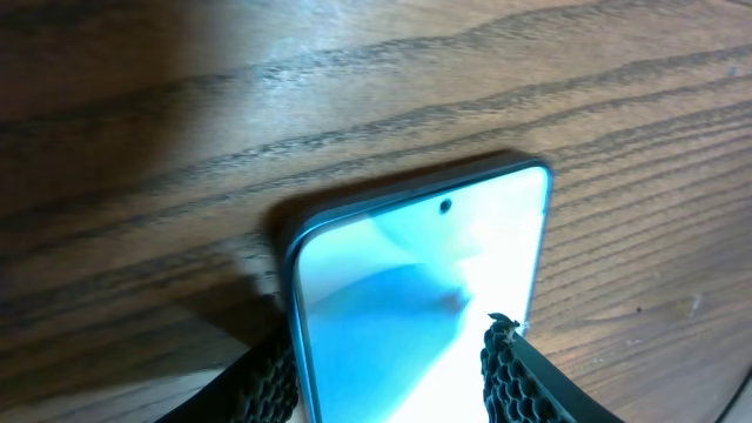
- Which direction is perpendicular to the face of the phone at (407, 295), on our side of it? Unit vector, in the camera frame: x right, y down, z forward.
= [0.43, 0.37, -0.82]
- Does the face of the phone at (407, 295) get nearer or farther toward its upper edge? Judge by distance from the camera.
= nearer
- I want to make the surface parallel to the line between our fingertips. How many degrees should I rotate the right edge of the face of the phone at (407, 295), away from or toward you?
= turn it 26 deg toward me
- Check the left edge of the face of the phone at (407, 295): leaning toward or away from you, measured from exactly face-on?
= toward me
